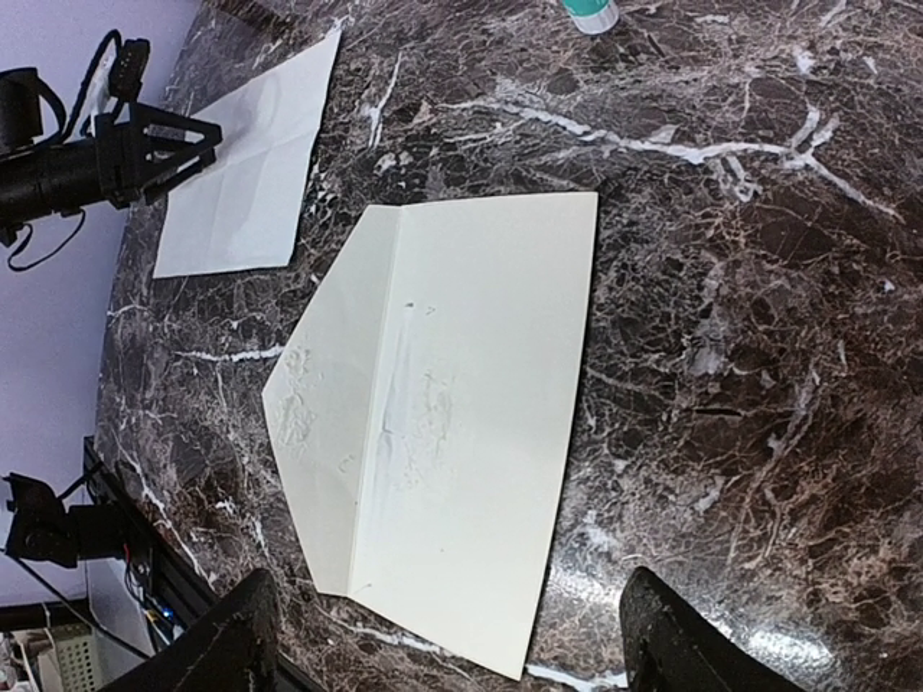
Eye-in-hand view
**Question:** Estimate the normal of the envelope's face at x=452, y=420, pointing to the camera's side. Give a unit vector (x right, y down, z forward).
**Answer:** (-0.54, -0.11, -0.83)

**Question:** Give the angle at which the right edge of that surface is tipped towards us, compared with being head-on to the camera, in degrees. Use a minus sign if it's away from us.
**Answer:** 34

